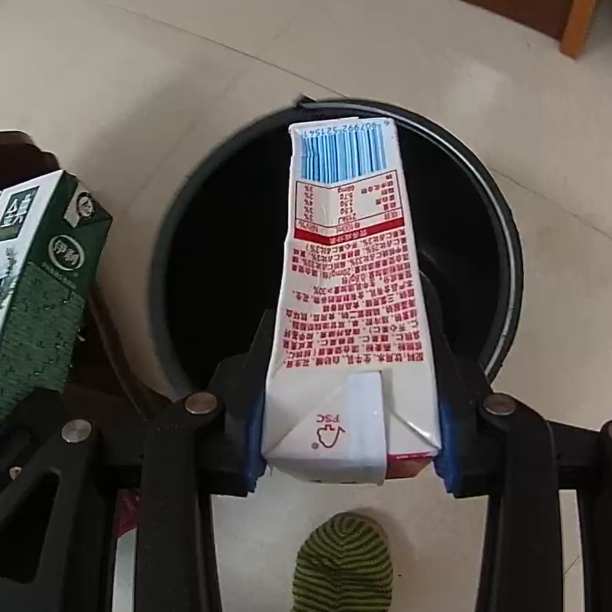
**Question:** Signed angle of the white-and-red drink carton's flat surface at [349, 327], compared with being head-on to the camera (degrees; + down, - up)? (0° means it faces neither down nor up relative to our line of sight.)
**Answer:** -28

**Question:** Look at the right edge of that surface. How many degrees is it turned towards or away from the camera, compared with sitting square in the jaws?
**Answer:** towards the camera by 6 degrees

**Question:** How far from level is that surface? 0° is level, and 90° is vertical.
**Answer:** 21 degrees

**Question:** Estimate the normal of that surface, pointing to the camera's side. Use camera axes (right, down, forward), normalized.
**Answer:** [-0.17, -0.52, -0.84]

